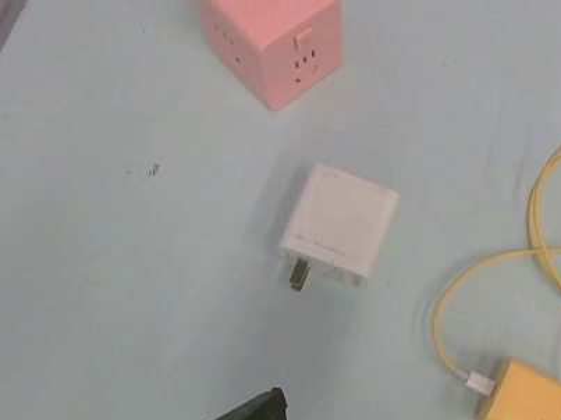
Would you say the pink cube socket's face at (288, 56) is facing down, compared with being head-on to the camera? yep
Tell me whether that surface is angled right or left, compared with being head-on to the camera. right
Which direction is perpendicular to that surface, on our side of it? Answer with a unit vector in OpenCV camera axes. (0.61, 0.70, -0.37)
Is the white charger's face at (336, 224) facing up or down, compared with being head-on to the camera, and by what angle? up by 23 degrees
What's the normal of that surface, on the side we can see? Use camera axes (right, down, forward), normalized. (-0.09, -0.41, -0.91)
